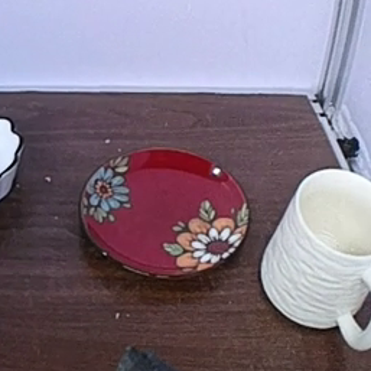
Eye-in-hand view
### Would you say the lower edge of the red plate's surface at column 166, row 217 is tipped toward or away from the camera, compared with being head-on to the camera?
Toward

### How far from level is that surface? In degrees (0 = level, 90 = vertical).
0 degrees

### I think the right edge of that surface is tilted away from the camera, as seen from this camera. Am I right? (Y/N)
Y

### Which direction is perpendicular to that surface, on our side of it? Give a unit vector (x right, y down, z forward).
x=0.13, y=-0.72, z=-0.68

